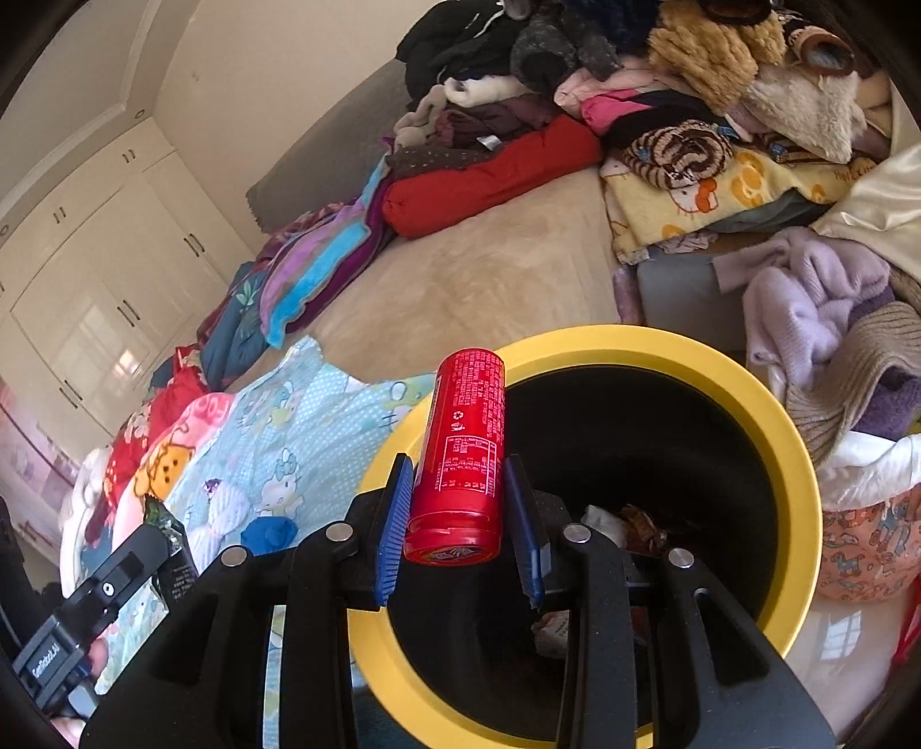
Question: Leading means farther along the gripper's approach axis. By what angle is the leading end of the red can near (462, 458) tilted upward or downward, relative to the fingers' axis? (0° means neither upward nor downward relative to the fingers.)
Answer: 30 degrees upward

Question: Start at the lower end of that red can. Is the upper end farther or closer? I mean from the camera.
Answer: farther

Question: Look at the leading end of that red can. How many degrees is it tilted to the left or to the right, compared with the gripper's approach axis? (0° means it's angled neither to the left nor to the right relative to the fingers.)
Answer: 6 degrees to the right

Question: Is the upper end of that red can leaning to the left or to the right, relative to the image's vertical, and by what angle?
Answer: 6 degrees to the right

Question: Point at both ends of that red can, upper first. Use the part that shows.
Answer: (472, 348) and (451, 567)

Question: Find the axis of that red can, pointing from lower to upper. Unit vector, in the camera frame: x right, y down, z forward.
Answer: [0.08, -0.70, 0.71]

